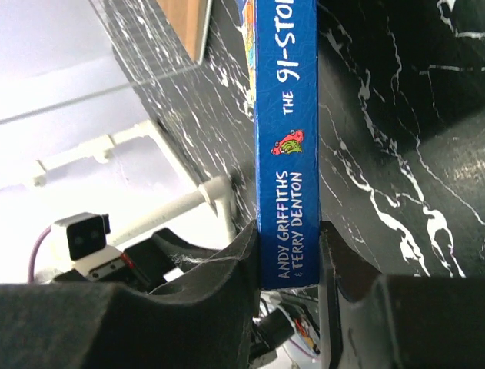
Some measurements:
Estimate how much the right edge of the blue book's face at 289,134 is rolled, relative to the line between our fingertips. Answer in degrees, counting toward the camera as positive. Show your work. Normal (right, down, forward): [-0.10, 0.12, -0.99]
Line between the fingertips: [0.98, -0.01, -0.18]
Result: -5
